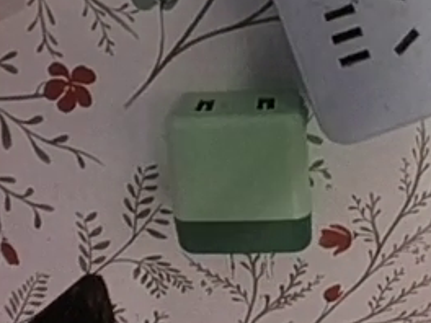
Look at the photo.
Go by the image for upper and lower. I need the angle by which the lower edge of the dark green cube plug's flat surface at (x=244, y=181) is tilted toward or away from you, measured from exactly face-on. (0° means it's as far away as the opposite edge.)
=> 24° away.
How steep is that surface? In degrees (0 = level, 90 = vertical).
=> 3°.
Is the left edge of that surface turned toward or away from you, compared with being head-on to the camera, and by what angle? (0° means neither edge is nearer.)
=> 5° away.
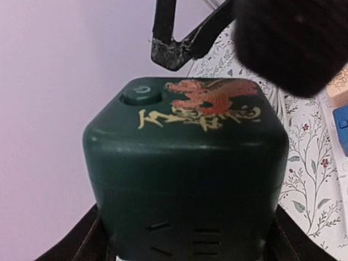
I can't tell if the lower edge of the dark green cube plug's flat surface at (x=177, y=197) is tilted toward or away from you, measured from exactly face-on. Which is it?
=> Away.
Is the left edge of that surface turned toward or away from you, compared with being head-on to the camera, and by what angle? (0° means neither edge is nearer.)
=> 9° away.
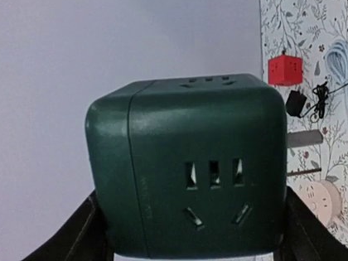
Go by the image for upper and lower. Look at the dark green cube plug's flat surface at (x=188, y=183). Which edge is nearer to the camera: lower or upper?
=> Upper.
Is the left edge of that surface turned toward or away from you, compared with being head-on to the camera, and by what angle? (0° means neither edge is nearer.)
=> 5° away.
